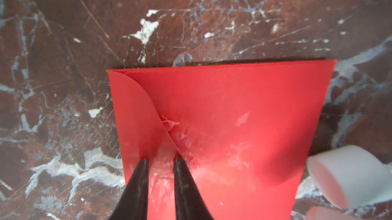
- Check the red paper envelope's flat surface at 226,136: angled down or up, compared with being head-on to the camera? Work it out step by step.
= Normal (right, down, forward): (0.20, 0.47, -0.86)
Result: Down
